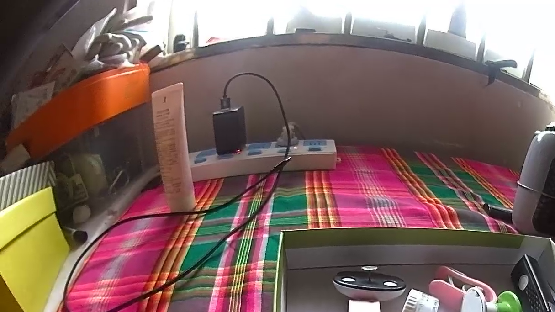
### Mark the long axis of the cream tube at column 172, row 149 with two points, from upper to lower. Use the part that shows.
column 169, row 85 and column 182, row 213

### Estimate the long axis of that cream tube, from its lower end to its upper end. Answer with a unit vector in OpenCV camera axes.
(-0.03, -0.97, -0.23)

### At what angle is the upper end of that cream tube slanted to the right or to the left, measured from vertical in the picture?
6° to the left.

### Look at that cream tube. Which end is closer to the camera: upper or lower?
The upper end.

